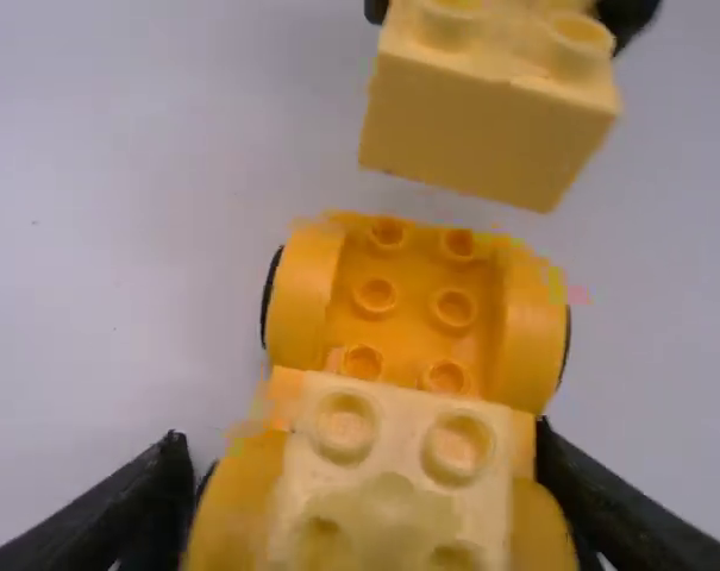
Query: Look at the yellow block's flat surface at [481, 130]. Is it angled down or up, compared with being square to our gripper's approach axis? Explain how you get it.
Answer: Normal (right, down, forward): (-0.22, 0.76, -0.60)
Fingers: (-0.02, -0.43, 0.90)
Result: Down.
